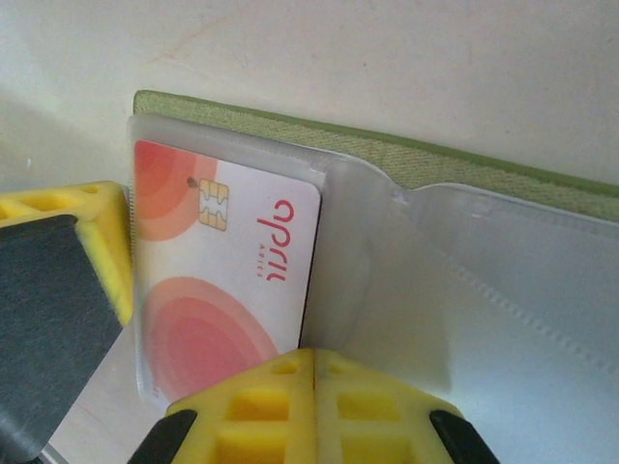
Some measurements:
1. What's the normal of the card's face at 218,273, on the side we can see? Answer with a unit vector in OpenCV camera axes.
[-0.41, 0.28, -0.87]
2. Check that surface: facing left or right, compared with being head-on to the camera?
left
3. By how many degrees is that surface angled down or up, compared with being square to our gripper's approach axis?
9° up
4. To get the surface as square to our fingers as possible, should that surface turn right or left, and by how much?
turn it 24° right
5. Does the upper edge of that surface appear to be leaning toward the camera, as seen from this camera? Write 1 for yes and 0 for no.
1
